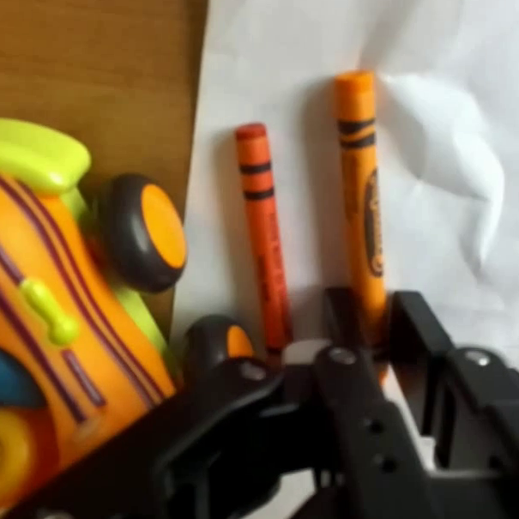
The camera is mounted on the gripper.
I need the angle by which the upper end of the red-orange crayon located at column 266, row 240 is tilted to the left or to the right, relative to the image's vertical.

Left by 8 degrees

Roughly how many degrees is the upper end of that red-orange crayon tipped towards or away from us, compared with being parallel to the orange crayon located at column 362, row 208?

Towards by 1 degree

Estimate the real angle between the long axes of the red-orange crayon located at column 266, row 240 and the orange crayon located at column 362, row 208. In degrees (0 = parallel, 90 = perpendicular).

1 degree

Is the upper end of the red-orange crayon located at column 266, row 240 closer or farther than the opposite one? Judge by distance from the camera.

Closer

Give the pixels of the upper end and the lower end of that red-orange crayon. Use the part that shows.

column 250, row 123 and column 281, row 354

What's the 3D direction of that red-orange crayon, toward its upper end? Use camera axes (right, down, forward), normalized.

[-0.13, -0.89, -0.44]

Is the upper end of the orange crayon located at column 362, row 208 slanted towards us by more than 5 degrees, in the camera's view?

Yes

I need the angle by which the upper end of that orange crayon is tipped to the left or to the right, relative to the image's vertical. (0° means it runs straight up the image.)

Left by 4 degrees

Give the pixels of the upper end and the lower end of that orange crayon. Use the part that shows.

column 352, row 71 and column 372, row 341

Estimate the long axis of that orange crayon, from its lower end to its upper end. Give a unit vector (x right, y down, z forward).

[-0.14, -0.89, -0.44]

